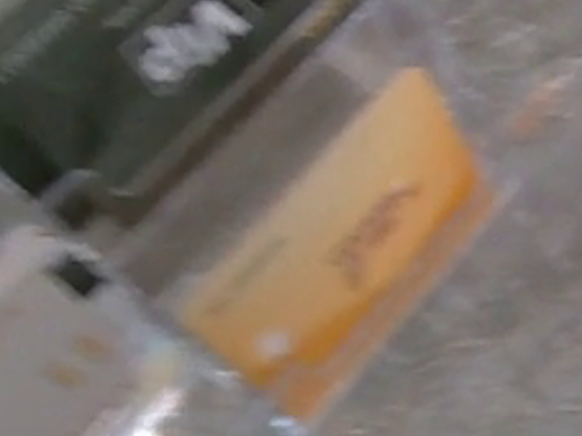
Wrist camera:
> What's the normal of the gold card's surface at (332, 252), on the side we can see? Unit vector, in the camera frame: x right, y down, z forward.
x=0.59, y=0.32, z=-0.74
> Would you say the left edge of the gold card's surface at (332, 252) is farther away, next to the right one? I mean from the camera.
no
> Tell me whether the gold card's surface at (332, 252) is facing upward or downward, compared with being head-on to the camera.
downward
